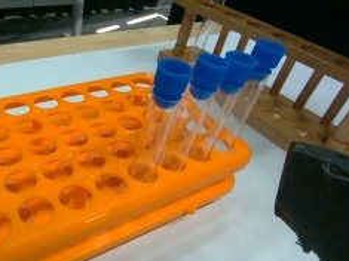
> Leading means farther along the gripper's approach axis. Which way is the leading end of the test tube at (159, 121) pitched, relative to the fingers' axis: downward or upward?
Downward.
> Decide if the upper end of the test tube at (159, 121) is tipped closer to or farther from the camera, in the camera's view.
Closer to the camera.
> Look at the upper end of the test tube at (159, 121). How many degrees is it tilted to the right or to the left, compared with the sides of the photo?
To the right by 16 degrees.
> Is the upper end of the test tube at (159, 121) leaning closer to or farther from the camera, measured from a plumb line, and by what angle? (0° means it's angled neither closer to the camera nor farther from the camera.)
Closer to the camera by 7 degrees.
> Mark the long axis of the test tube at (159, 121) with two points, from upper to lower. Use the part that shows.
(177, 59) and (142, 181)
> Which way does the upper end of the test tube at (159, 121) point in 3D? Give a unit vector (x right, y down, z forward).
x=0.24, y=-0.72, z=-0.65
